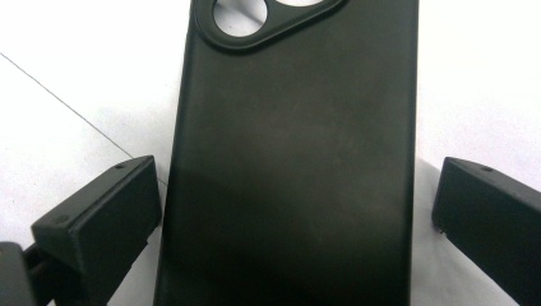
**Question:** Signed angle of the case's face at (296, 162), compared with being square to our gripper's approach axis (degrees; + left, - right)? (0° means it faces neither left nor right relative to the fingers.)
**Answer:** 1

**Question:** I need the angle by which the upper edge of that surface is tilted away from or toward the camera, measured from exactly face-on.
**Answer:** Away from the camera by 2°

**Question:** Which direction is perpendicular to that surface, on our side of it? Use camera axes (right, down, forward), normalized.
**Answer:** (-0.01, -0.07, -1.00)

